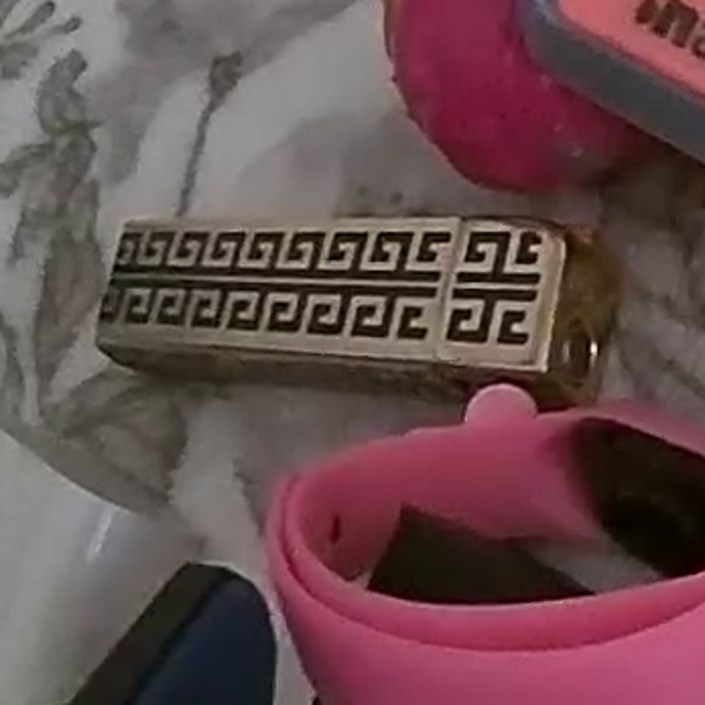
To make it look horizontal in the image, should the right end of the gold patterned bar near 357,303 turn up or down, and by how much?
turn it up by 2°
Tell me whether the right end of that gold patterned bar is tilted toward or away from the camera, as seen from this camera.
toward the camera
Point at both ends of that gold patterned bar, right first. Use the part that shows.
617,310 and 99,293
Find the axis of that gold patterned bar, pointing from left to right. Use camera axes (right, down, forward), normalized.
[0.80, 0.04, -0.60]
